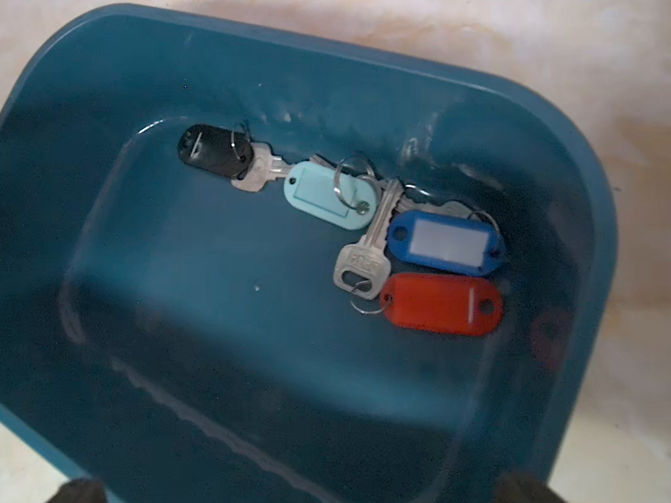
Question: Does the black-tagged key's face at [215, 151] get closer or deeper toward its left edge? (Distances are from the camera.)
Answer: Deeper

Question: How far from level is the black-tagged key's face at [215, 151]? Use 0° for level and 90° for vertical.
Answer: 3°

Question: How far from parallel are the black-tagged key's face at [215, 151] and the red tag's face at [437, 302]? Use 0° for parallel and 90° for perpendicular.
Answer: 1°

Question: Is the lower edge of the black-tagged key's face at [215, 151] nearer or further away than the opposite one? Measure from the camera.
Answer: Nearer

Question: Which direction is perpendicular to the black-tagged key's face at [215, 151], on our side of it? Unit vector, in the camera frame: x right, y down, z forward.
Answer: x=-0.20, y=-0.21, z=-0.96

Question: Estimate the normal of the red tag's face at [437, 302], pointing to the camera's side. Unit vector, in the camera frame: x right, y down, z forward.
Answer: x=-0.17, y=-0.22, z=-0.96

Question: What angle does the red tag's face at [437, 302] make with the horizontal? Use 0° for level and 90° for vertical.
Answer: 3°

